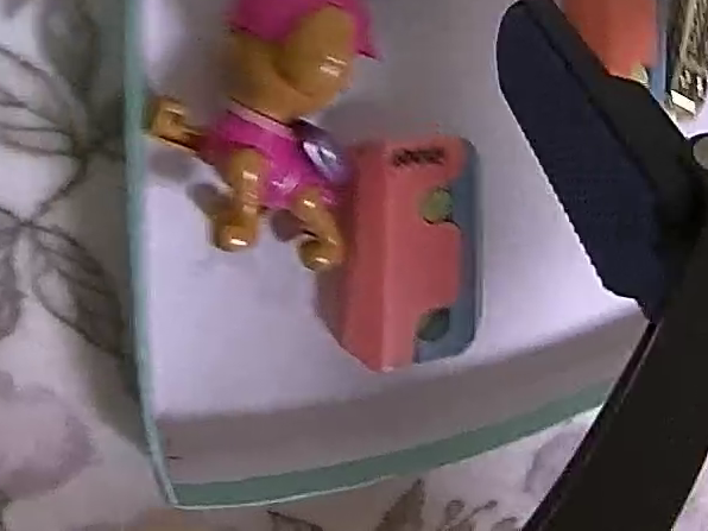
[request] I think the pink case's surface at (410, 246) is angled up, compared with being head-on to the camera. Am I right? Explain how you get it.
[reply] Normal (right, down, forward): [0.43, 0.18, -0.88]
Result: no
